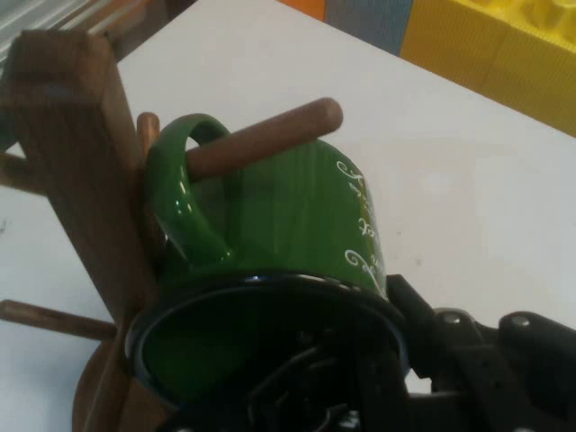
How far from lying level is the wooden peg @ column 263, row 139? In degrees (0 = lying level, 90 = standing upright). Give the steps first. Ends: right column 341, row 109; left column 186, row 169
Axis, left to right (right, down, forward): x=0.90, y=-0.30, z=-0.31
Up: x=0.05, y=-0.56, z=-0.83
Result: 28 degrees
